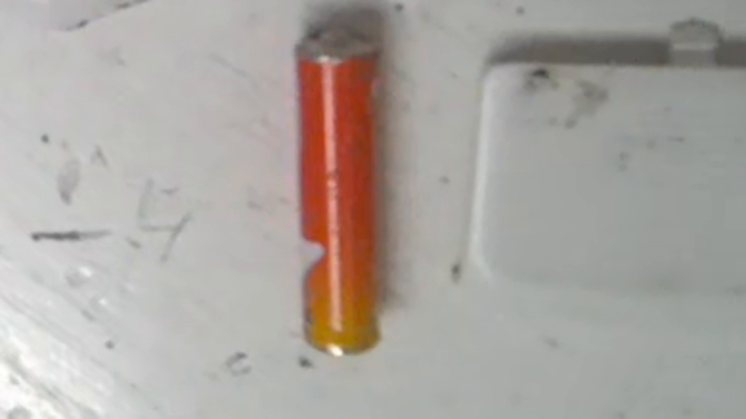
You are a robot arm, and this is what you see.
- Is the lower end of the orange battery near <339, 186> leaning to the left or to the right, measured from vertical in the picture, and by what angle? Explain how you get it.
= Ends: lower <347, 353>; upper <332, 22>
Result: to the right by 3°
